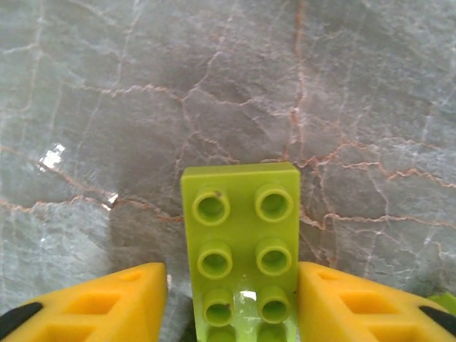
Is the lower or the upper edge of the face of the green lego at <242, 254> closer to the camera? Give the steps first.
Normal (right, down, forward): (0.03, 0.26, -0.96)
Result: Upper.
